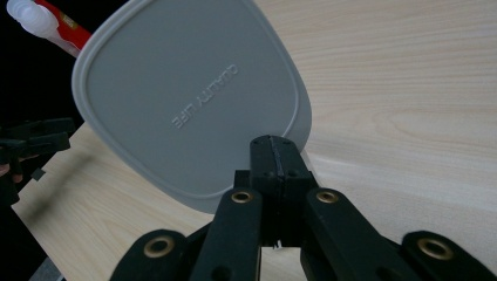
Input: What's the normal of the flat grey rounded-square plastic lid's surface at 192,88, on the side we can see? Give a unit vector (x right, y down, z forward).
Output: x=0.28, y=0.34, z=-0.90
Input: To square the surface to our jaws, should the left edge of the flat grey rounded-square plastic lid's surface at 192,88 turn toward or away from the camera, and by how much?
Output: Turn it away from the camera by 16 deg
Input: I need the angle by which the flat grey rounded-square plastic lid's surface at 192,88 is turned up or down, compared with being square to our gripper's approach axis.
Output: Down by 2 deg
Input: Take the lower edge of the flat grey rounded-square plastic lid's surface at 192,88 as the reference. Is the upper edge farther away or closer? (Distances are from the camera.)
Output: Closer
